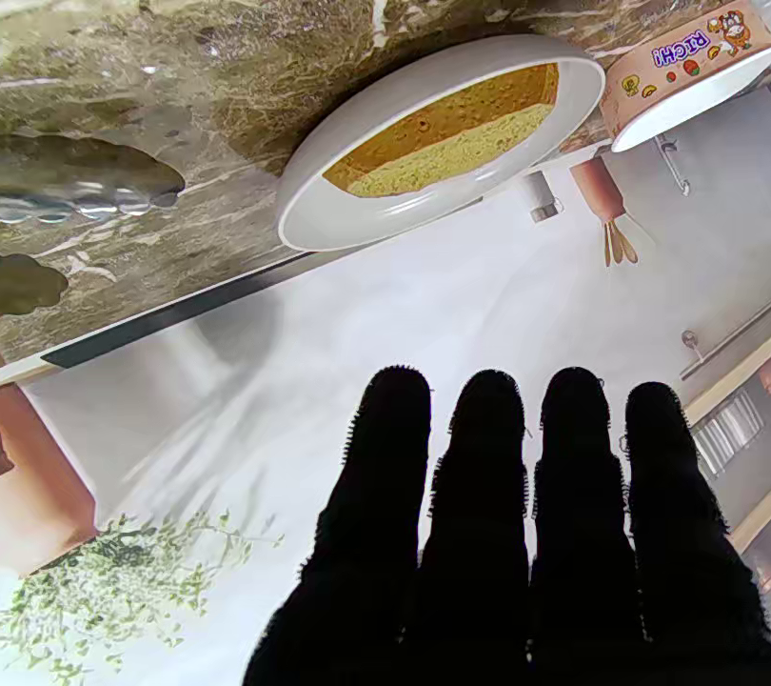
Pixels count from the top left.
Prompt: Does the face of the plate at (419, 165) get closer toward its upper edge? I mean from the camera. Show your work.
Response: Normal (right, down, forward): [0.47, 0.88, -0.01]
Result: yes

